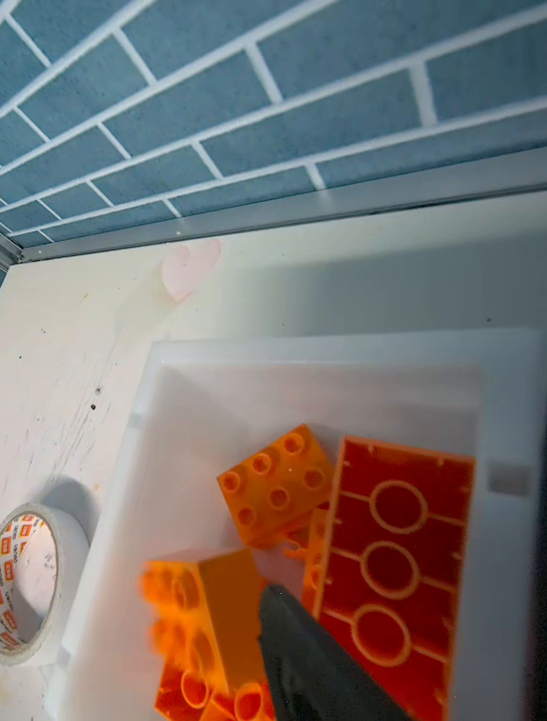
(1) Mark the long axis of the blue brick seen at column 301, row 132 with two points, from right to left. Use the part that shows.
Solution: column 420, row 93 and column 205, row 163
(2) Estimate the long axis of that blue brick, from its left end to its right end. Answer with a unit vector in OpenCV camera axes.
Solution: [0.87, 0.11, -0.48]
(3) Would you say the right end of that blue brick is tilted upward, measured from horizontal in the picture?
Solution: yes
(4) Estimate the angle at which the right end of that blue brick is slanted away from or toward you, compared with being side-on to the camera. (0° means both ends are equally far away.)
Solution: 27° toward
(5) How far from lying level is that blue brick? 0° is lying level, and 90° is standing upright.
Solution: 2°
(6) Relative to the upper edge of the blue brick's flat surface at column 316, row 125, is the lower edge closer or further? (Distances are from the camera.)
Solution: further
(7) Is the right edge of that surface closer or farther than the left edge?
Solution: closer
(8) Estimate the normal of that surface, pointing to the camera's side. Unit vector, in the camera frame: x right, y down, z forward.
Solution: [-0.28, 0.91, -0.31]
